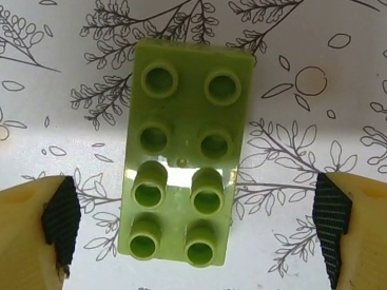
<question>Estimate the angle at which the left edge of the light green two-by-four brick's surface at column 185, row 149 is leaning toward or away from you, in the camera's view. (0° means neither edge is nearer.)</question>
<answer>away from me by 4 deg</answer>
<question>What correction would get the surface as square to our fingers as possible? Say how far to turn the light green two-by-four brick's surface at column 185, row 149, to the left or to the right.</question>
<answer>turn it to the right by 3 deg</answer>
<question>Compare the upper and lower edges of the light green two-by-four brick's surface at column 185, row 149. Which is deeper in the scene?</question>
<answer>the lower edge</answer>
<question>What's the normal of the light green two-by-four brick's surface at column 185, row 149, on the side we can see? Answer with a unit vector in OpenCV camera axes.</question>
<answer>[-0.04, 0.46, -0.89]</answer>
